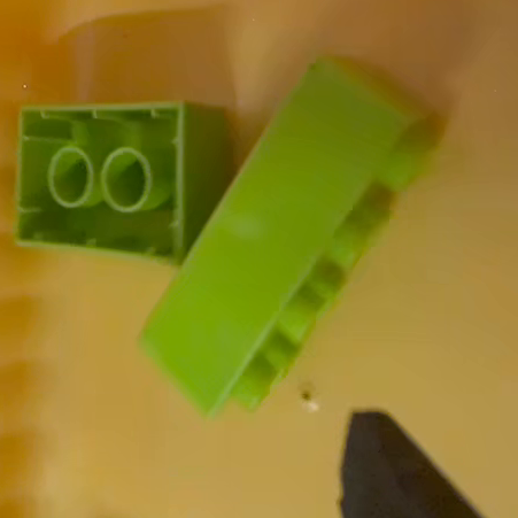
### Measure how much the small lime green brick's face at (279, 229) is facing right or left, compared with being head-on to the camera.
20° left

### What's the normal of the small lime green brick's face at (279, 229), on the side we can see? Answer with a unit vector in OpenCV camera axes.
(-0.37, 0.12, -0.92)

